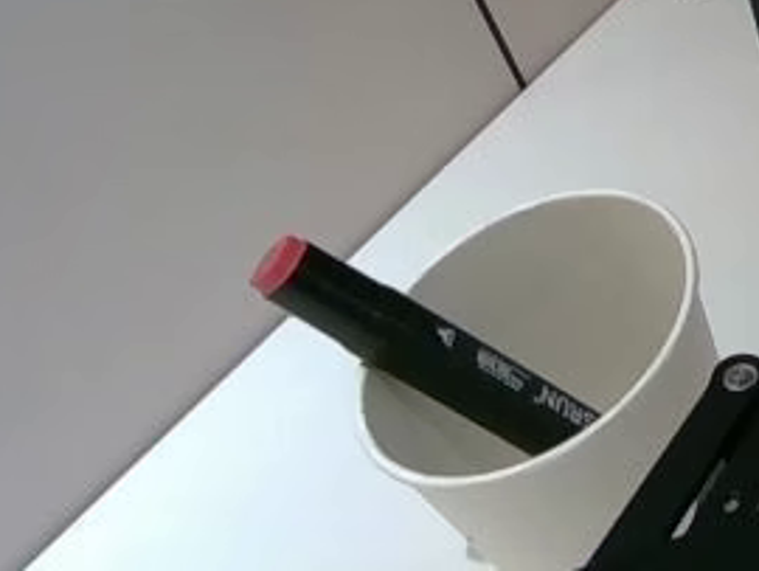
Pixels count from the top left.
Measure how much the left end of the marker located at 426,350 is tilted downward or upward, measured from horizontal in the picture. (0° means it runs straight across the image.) Upward by 31°
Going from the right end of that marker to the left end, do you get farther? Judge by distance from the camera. No
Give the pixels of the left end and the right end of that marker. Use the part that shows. 265,254 and 583,442
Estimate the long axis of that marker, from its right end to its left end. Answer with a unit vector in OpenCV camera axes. (-0.81, -0.53, -0.23)
